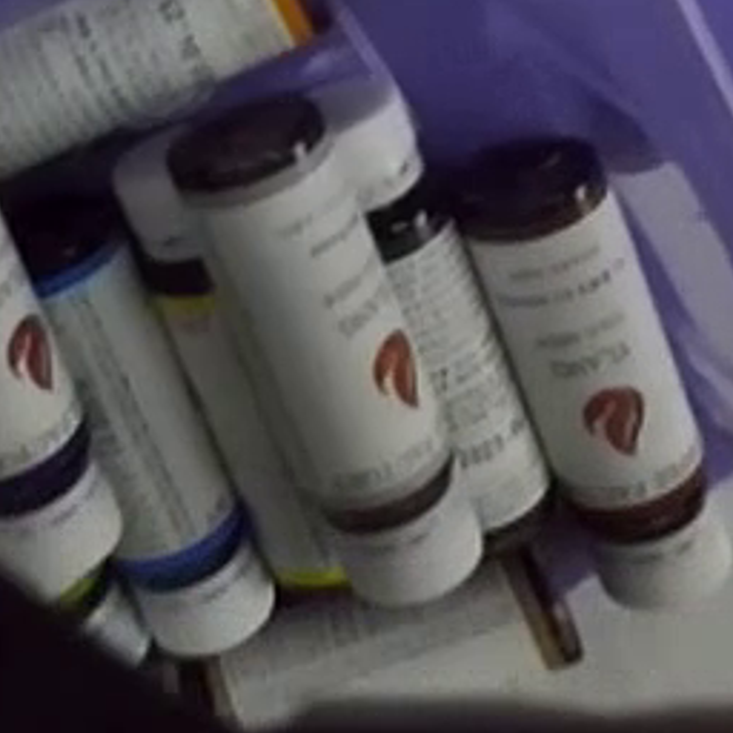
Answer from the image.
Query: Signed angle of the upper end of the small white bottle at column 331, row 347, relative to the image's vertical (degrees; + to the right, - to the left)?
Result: -22
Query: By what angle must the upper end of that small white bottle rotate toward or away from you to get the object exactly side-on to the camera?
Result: Turn it 30° away from me
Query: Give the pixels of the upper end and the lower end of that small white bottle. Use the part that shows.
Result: column 234, row 109 and column 433, row 597
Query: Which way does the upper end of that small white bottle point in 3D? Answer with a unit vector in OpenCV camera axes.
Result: x=-0.31, y=-0.81, z=-0.50
